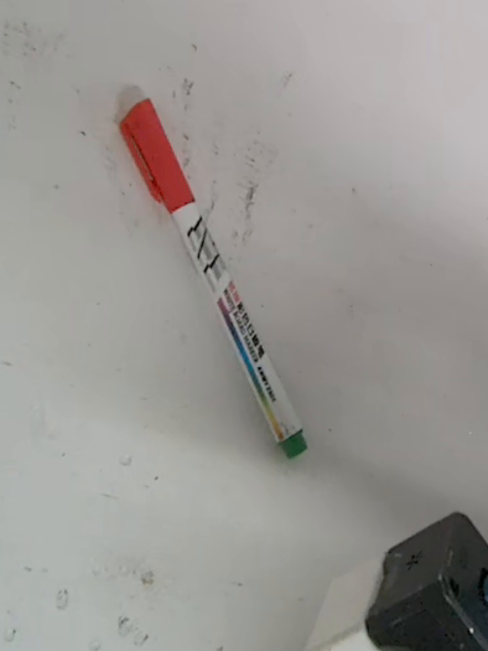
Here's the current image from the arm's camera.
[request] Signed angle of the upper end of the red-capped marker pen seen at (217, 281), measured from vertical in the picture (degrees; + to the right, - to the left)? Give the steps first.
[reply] Ends: upper (130, 104); lower (301, 453)
Result: -26
